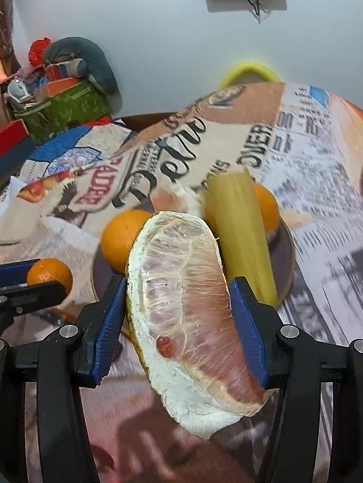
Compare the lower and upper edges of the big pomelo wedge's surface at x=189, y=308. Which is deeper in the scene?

upper

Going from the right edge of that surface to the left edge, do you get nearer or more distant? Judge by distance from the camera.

nearer

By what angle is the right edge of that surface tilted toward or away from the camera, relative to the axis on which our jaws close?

away by 11 deg

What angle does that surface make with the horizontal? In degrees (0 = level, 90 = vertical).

22 deg

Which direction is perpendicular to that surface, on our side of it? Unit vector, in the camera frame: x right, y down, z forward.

x=0.21, y=-0.62, z=-0.75

